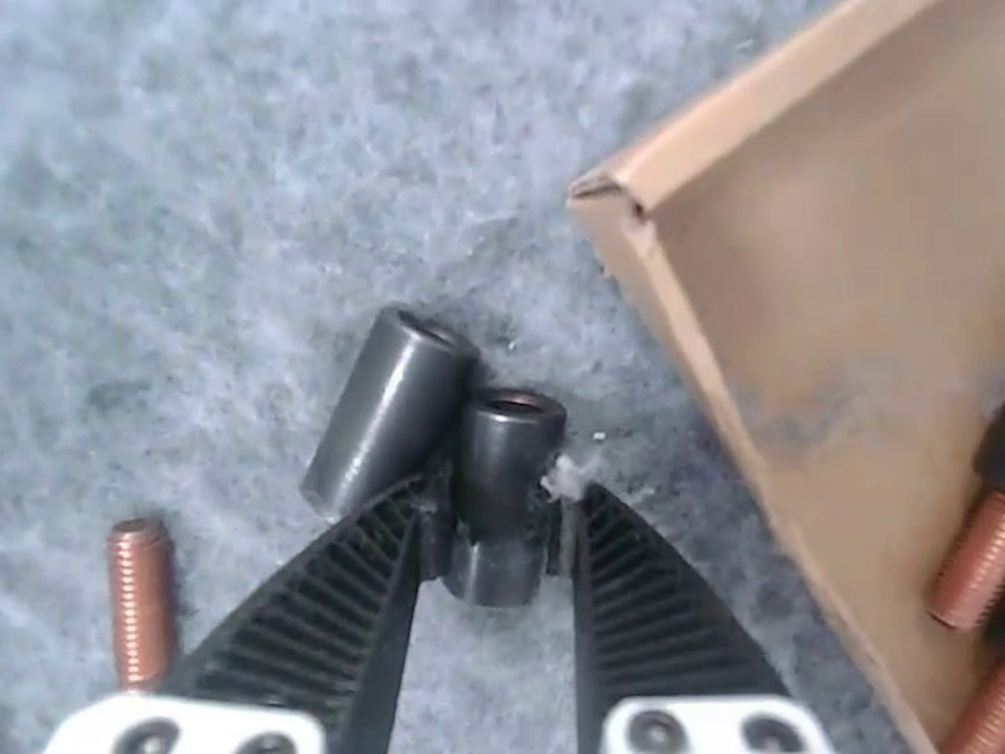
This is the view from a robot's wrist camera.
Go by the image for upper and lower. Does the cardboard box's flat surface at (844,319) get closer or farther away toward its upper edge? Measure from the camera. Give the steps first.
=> Normal (right, down, forward): [0.03, 0.23, -0.97]
Result: closer
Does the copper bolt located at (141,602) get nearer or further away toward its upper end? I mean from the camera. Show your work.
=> Ends: upper (136,518); lower (147,689)
Axis, lower to upper (right, down, forward): [-0.01, -1.00, -0.09]
Result: nearer
